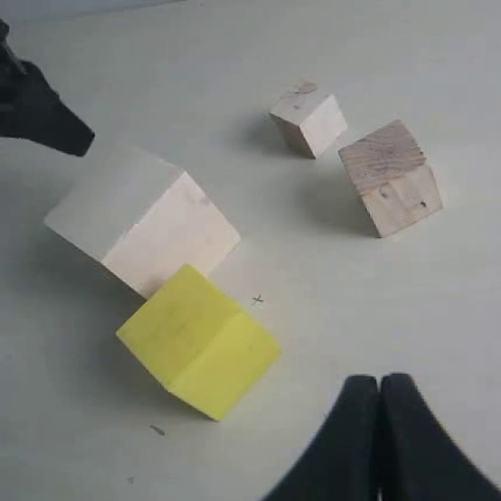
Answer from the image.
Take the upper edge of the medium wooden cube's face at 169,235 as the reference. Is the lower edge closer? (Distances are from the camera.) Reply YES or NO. NO
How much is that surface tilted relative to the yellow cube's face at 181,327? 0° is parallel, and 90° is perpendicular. 85 degrees
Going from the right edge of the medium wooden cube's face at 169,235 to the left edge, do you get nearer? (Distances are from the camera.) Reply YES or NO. YES
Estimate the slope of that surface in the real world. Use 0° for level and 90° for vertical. 84 degrees
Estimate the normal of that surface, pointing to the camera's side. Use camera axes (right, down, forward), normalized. (0.67, 0.43, -0.61)
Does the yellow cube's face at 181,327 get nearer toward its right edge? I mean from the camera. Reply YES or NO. YES
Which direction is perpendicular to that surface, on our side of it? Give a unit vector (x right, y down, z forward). (-0.44, -0.54, -0.72)
